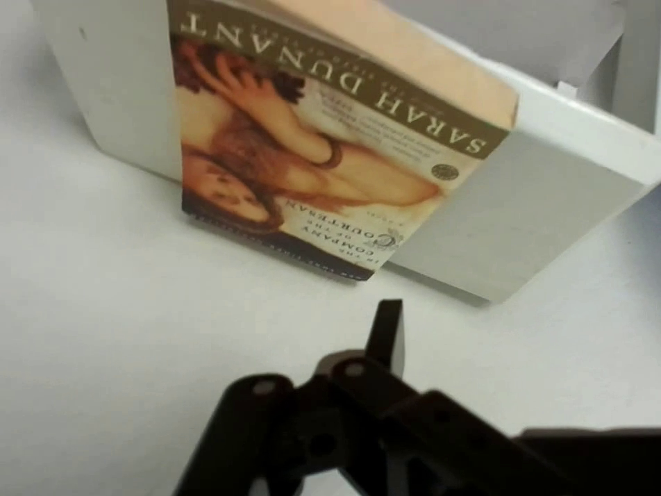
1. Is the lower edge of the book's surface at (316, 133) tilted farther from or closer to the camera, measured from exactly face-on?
farther from the camera
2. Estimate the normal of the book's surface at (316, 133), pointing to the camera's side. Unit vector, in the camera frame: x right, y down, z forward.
x=-0.32, y=0.83, z=-0.46
